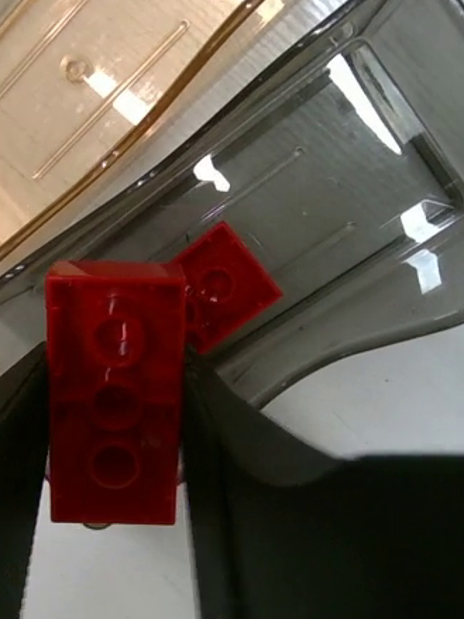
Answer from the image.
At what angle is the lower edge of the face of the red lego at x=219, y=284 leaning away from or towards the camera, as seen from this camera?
9° away
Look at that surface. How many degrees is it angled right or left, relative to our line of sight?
2° left
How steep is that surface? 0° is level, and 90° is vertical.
4°
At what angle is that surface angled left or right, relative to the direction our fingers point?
13° left
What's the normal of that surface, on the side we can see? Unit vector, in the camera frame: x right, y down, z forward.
(-0.02, 0.20, -0.98)
